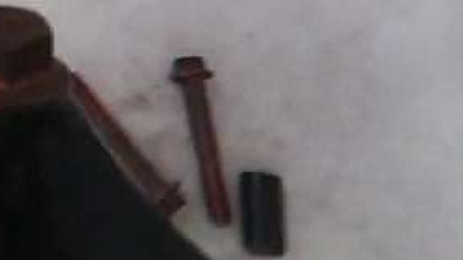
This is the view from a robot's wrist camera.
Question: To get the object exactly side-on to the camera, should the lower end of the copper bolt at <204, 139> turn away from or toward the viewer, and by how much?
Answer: turn it away from the viewer by 5 deg

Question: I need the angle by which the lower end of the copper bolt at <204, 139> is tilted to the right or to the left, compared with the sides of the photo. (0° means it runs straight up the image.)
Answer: to the right by 12 deg

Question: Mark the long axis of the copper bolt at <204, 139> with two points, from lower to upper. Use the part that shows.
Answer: <222, 226> and <187, 57>

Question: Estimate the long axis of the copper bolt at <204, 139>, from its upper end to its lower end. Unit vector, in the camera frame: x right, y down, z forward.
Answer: (0.17, 0.98, -0.10)

